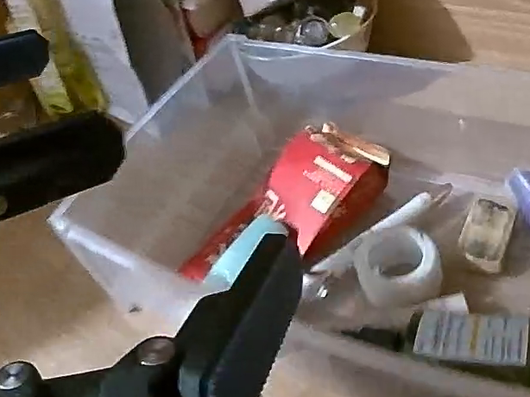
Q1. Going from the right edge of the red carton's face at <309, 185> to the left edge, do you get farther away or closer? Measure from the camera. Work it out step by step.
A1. Normal (right, down, forward): x=-0.48, y=-0.44, z=-0.76
Result: Farther away.

